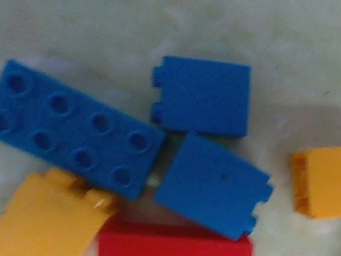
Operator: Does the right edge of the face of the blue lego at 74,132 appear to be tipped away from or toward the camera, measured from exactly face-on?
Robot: Toward
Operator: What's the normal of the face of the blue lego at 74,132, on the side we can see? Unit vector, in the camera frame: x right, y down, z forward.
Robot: x=-0.09, y=-0.13, z=-0.99
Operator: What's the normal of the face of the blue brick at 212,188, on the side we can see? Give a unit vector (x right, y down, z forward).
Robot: x=-0.08, y=-0.11, z=-0.99
